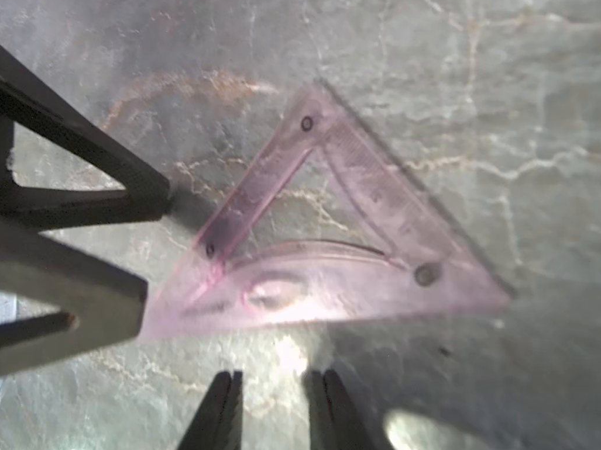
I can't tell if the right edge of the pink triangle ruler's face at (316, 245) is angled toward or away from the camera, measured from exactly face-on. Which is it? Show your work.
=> Normal (right, down, forward): x=-0.57, y=-0.04, z=-0.82
Result: Toward
